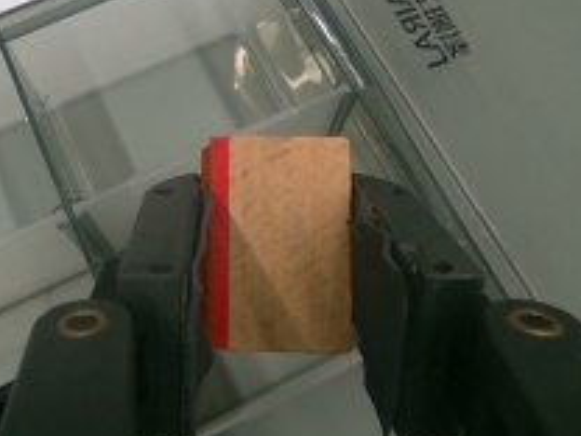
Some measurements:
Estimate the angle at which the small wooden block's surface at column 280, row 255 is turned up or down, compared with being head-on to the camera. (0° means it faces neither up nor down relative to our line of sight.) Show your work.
Normal (right, down, forward): [0.12, 0.08, -0.99]
Result: 8° down.
